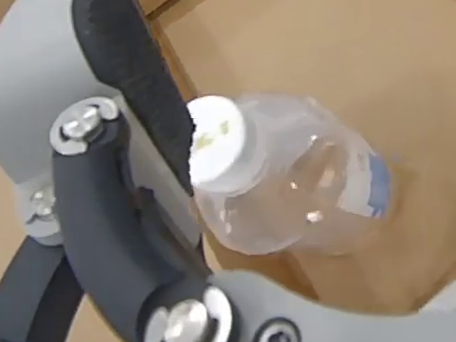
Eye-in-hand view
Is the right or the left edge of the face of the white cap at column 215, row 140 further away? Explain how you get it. Normal (right, down, forward): [-0.41, -0.24, -0.88]
Result: left
